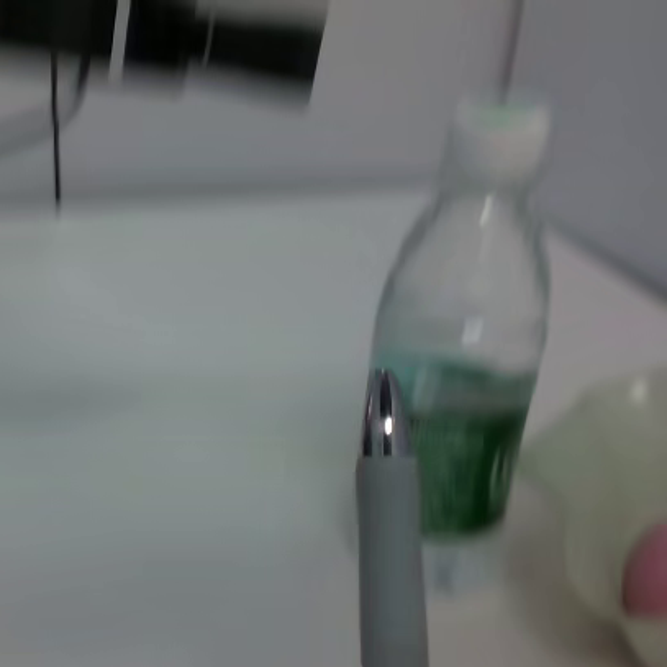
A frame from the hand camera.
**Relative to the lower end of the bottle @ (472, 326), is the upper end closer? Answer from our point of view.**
yes

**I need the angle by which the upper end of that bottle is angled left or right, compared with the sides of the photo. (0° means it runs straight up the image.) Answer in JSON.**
{"direction": "right", "degrees": 4}

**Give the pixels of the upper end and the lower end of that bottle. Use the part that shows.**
(489, 102) and (457, 542)

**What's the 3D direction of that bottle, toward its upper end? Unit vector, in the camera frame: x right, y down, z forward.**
x=0.02, y=-0.96, z=-0.27

